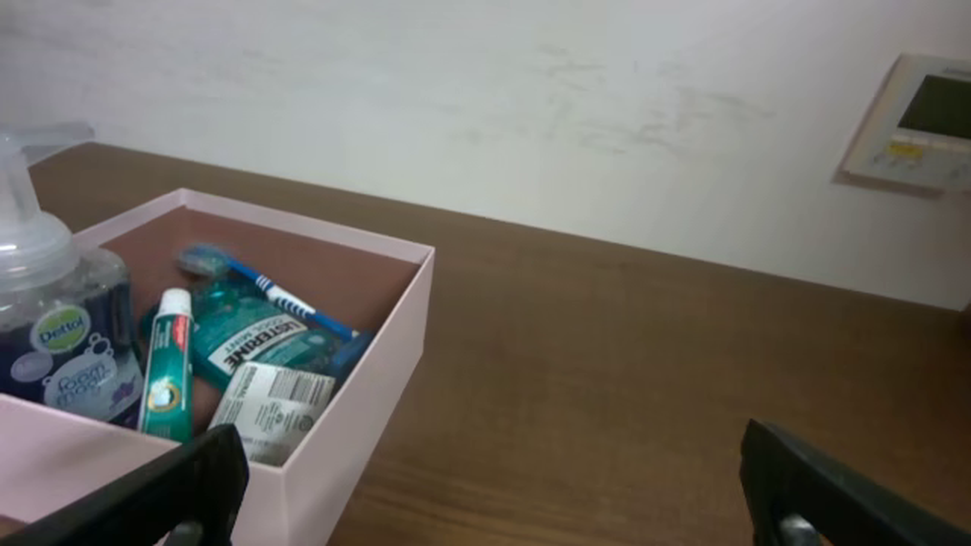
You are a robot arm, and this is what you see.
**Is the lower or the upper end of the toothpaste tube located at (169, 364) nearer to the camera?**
the lower end

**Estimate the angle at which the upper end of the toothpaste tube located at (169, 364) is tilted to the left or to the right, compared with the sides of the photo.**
6 degrees to the right

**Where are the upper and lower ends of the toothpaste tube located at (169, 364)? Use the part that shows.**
(177, 288) and (161, 444)

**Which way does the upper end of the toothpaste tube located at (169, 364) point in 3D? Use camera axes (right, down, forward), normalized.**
x=-0.28, y=-0.77, z=0.57

